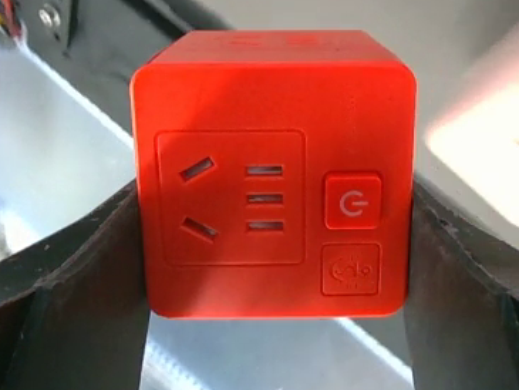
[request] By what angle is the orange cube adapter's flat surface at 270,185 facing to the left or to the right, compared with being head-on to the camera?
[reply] Left by 1 deg
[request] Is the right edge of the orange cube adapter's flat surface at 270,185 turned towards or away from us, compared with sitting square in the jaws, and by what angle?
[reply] Away by 1 deg
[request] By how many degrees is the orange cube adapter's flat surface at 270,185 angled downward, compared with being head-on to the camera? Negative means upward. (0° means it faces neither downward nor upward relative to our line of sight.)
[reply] 20
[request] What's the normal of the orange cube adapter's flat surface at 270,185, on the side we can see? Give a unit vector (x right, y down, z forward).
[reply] x=-0.03, y=0.35, z=-0.93
